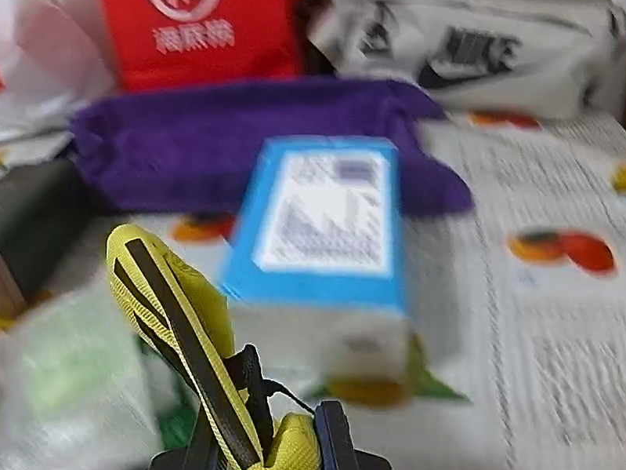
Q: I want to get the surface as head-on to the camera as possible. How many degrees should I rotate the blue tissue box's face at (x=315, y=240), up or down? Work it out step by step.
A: Normal (right, down, forward): [-0.06, -0.78, -0.62]
Result: turn it down by 51 degrees
